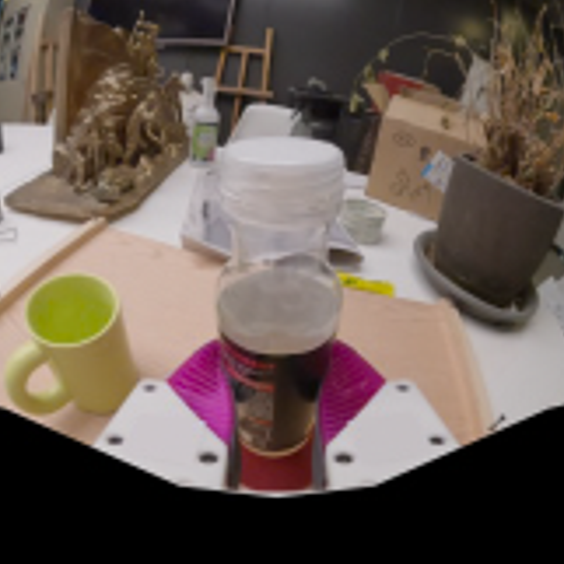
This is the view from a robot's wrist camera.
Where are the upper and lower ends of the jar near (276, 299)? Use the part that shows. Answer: (275, 138) and (279, 457)
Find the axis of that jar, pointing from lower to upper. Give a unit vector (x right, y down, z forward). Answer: x=0.00, y=-0.85, z=-0.53
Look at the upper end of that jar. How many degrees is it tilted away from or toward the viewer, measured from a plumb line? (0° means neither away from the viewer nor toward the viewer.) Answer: away from the viewer by 4°
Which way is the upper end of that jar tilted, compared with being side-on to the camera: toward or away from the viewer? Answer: toward the viewer
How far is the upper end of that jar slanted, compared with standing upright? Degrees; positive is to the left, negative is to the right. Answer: 11
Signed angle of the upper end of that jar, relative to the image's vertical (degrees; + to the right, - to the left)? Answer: -1
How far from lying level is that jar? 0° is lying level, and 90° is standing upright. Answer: 79°
